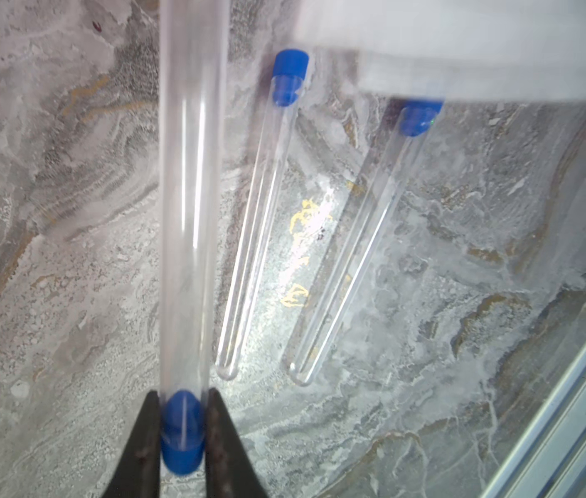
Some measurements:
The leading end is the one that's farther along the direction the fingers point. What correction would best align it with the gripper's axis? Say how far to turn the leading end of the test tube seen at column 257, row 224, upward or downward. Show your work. Ends: upper column 293, row 49; lower column 226, row 379
Axis, lower to upper (right, down, forward): x=0.22, y=-0.97, z=-0.11
Fingers: x=-0.32, y=-0.46, z=0.83
Result: Turn it downward by 73°.
